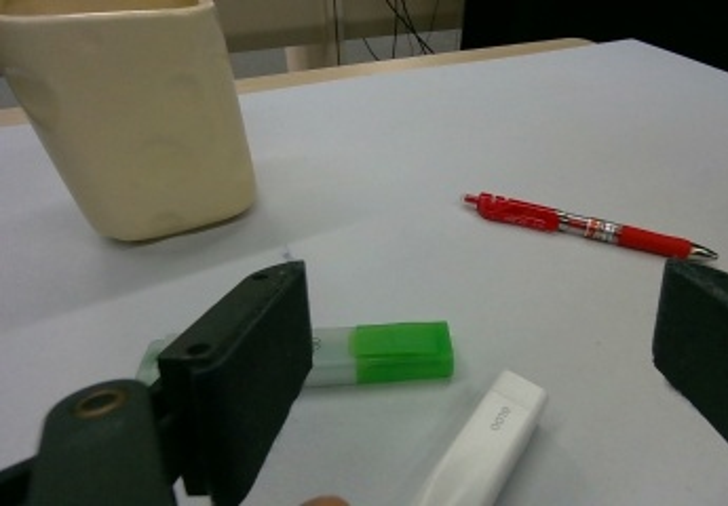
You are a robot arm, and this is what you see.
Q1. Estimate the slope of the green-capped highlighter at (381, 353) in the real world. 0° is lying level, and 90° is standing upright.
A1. 2 deg

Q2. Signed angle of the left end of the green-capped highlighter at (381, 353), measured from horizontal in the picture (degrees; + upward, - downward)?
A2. -4

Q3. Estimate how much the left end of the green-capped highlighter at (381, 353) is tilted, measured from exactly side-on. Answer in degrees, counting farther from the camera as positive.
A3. -3

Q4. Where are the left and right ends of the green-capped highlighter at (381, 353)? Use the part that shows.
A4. (306, 358) and (452, 348)

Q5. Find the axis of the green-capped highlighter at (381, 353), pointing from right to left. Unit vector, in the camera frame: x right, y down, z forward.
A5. (-1.00, 0.03, -0.02)

